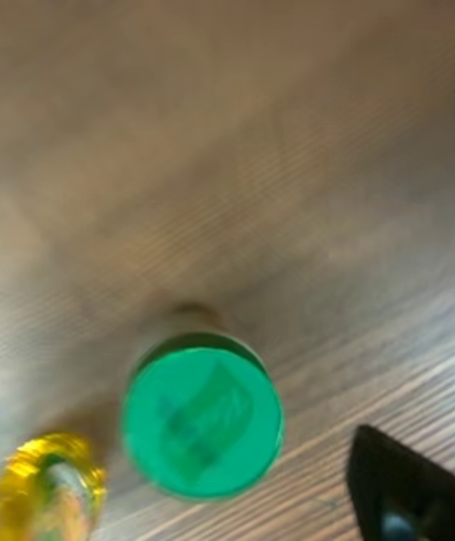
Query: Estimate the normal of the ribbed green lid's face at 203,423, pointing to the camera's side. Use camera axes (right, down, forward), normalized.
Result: x=0.11, y=0.11, z=-0.99
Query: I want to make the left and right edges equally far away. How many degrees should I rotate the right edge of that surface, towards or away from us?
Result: Turn it towards us by 4°.
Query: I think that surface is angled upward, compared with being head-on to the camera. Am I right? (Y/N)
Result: N
